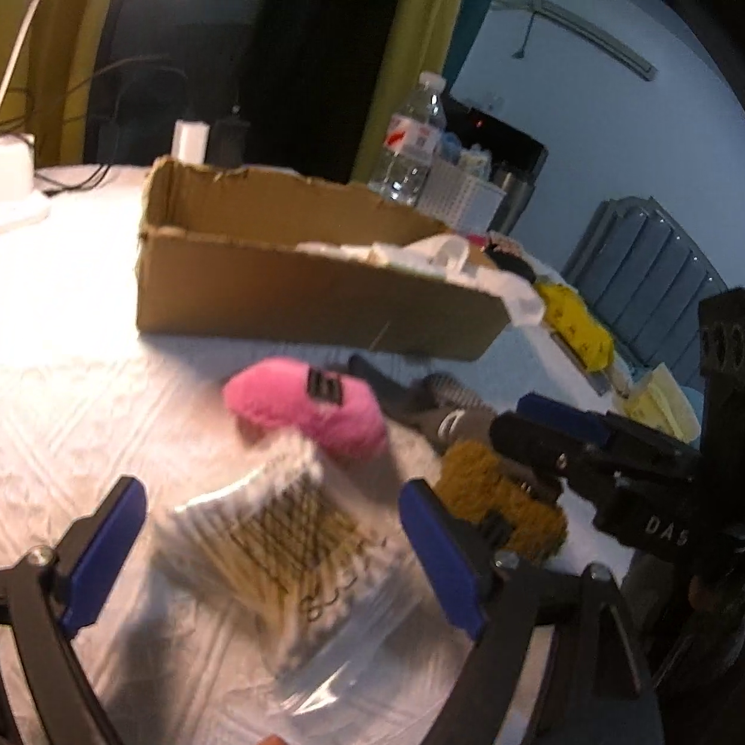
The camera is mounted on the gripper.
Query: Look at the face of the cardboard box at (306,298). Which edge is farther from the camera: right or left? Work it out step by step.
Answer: Normal (right, down, forward): x=0.26, y=0.83, z=-0.49
Result: Right.
